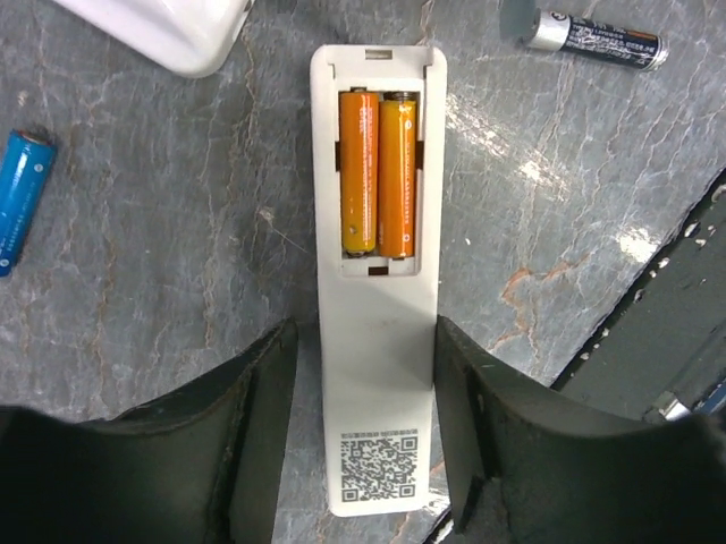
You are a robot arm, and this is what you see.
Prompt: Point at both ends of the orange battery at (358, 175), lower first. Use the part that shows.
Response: (357, 255) and (359, 90)

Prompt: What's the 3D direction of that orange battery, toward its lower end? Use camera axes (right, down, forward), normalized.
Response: (-0.02, 0.96, 0.29)

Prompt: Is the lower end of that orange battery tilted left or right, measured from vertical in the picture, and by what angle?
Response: Left by 1 degree.

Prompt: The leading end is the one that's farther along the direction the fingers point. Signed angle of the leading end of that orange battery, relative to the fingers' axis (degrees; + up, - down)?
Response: 57

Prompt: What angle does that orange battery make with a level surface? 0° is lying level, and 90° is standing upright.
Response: 0 degrees.

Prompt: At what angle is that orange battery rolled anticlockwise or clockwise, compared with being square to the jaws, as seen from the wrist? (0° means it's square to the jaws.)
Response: Clockwise by 2 degrees.

